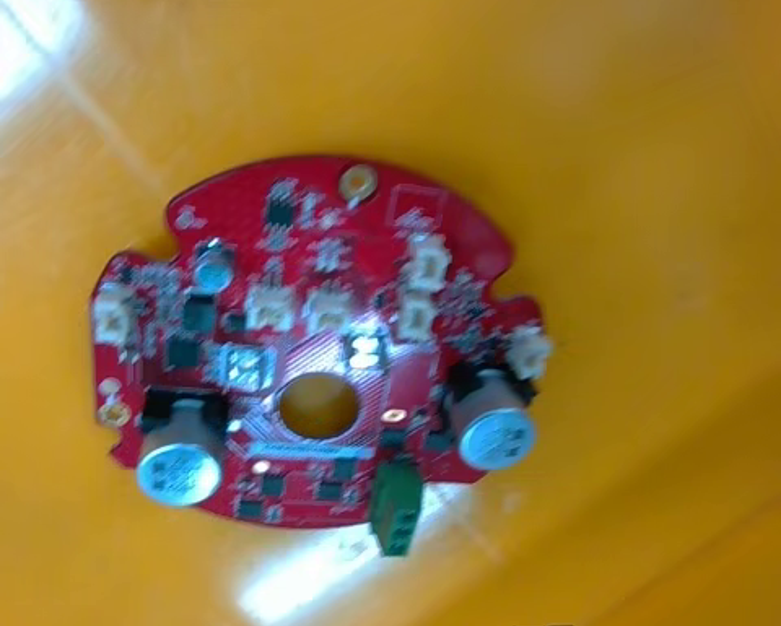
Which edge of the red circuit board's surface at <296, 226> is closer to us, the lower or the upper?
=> upper
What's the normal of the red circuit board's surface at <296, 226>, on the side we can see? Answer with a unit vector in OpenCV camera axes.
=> (0.14, 0.45, -0.88)
